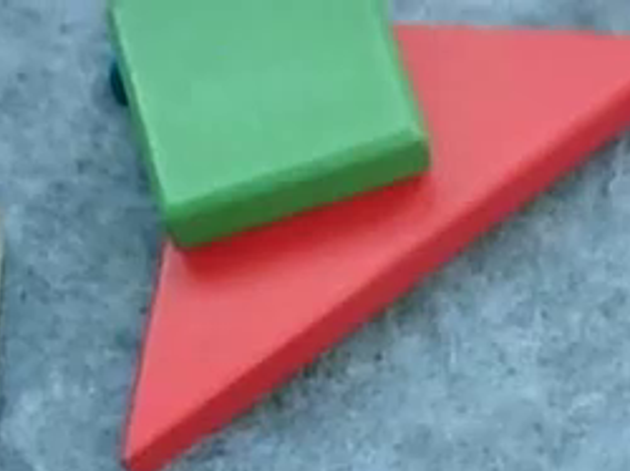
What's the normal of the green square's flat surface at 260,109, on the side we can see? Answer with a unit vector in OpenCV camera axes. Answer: (-0.18, -0.51, -0.84)
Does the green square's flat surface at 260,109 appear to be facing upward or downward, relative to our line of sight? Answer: up
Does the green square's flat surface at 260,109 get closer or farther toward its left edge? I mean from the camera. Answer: farther
